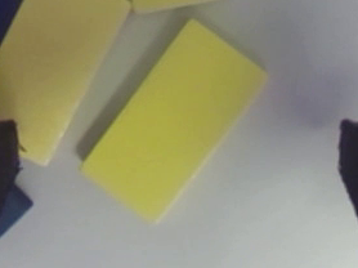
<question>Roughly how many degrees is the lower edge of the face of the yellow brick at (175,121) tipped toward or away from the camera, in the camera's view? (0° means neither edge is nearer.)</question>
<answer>9 degrees away</answer>
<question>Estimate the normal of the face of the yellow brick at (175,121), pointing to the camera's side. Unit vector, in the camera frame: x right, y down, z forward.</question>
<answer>[-0.08, 0.18, -0.98]</answer>
